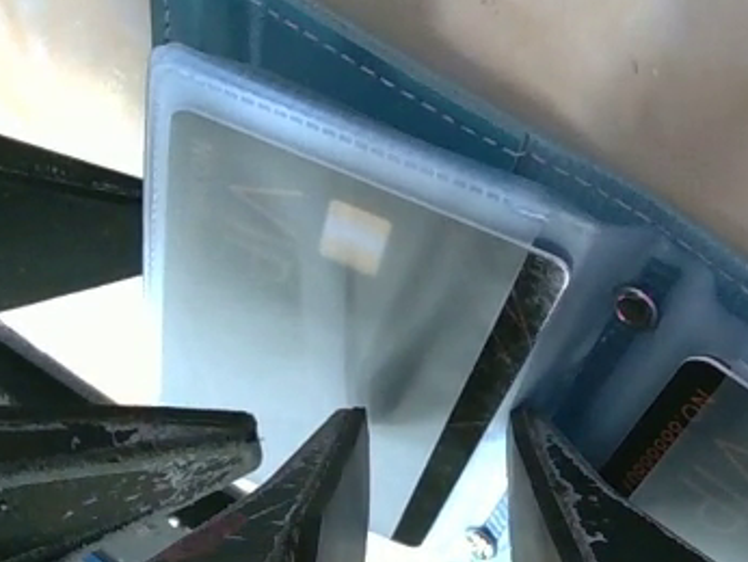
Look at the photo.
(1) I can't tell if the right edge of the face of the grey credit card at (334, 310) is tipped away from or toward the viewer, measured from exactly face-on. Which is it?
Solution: toward
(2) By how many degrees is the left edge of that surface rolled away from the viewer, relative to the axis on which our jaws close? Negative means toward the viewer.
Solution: 16
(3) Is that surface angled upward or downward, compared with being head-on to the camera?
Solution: down
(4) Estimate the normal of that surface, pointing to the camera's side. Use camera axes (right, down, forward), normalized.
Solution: (-0.33, 0.66, -0.67)
